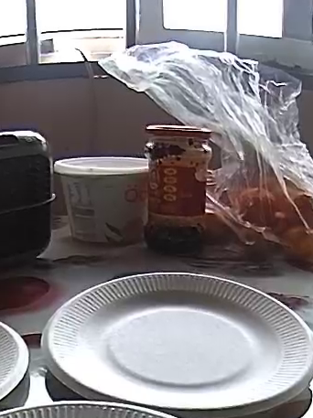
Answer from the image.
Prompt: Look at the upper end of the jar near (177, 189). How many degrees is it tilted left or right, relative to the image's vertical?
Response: right by 5°

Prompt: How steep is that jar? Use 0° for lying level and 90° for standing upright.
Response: 86°

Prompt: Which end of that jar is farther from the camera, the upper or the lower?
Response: lower

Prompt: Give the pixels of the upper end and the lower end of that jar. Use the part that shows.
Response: (183, 125) and (172, 253)

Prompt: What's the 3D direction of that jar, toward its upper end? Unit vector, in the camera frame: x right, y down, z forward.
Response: (0.08, -0.97, -0.21)

